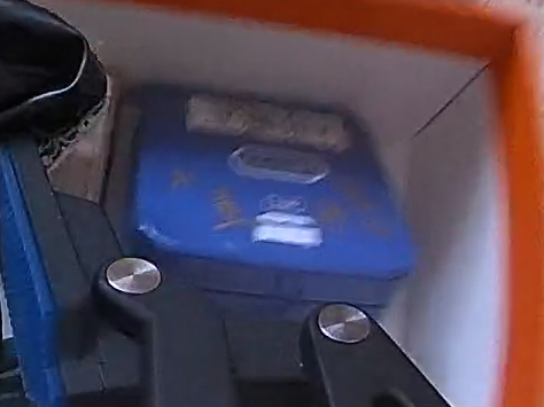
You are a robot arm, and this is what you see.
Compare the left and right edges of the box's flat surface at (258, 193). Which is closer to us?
left
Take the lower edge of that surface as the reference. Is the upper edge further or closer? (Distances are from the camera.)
further
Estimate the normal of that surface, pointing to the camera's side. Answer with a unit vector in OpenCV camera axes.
x=0.30, y=-0.65, z=-0.69
